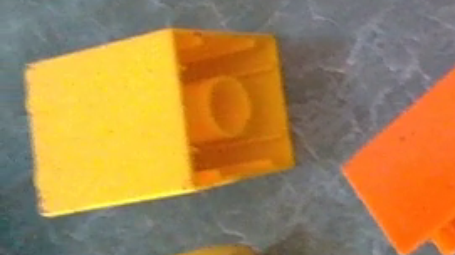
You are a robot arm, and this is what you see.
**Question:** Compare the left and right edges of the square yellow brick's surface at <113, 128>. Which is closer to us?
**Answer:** right

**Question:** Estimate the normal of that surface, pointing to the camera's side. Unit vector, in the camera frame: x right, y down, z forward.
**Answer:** [-0.67, 0.08, -0.74]

